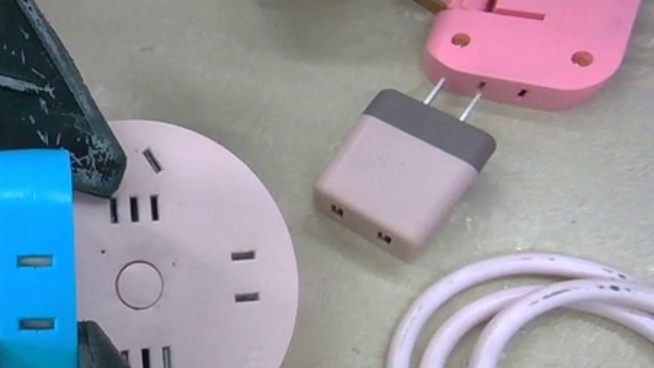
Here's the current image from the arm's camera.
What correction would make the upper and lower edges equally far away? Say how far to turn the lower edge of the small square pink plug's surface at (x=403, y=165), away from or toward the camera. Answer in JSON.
{"turn": "away", "degrees": 20}
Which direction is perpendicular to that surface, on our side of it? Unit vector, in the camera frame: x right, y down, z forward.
(-0.02, -0.32, -0.95)
